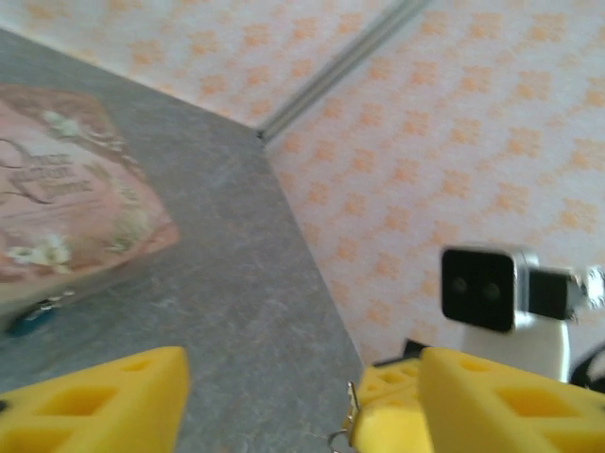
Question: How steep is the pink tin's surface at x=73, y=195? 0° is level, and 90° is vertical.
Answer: 1 deg.

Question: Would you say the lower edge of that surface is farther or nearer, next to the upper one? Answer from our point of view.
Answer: Nearer.

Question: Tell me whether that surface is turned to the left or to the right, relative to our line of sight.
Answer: Right.

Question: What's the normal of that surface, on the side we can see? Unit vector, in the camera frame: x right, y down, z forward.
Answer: [0.73, -0.50, -0.46]

